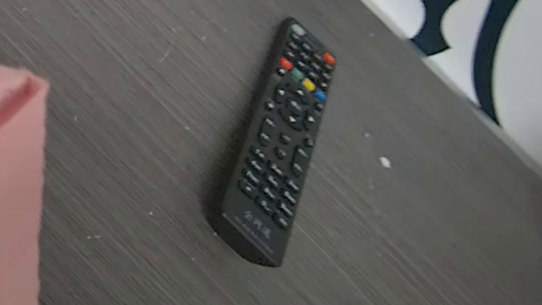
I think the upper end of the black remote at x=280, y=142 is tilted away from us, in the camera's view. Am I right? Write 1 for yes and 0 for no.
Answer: 1
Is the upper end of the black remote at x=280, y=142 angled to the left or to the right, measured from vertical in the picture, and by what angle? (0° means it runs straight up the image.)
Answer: 17° right.
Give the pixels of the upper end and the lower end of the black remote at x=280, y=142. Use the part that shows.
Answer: x=316, y=24 and x=244, y=258
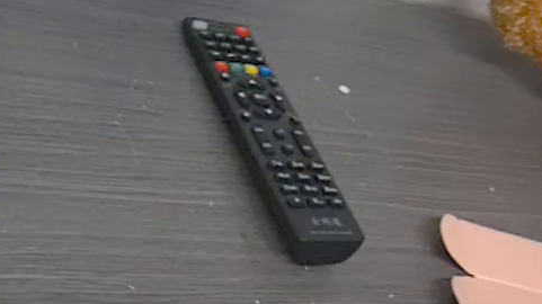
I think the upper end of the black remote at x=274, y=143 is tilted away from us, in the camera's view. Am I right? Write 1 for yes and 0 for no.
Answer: 1
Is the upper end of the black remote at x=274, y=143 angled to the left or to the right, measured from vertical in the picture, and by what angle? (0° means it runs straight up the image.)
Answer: 27° left.
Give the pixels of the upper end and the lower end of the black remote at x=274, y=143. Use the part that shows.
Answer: x=203, y=4 and x=336, y=265
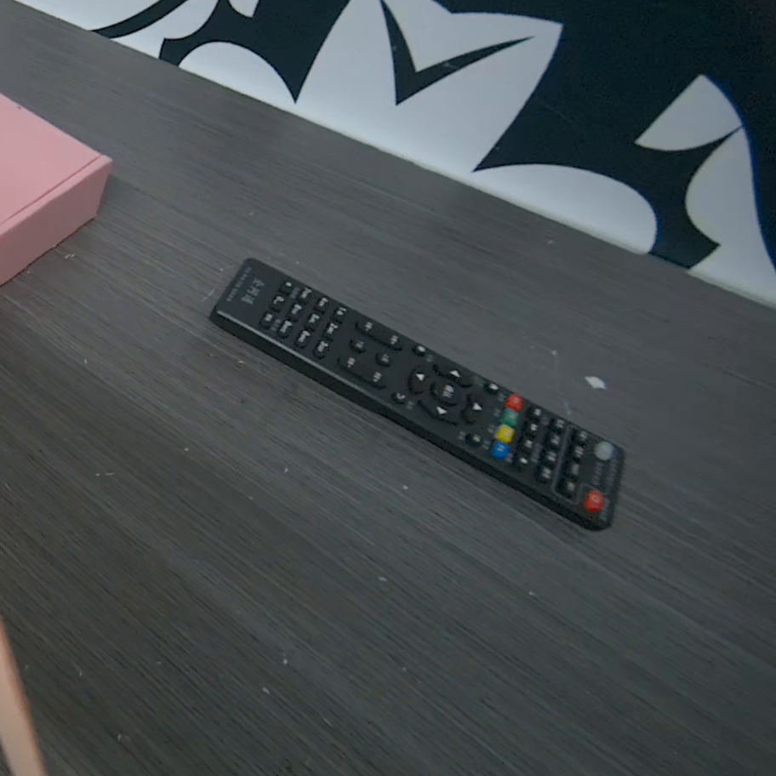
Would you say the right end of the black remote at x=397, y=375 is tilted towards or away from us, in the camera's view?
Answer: Away.
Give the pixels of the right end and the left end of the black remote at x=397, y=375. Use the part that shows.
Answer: x=634, y=503 and x=229, y=284
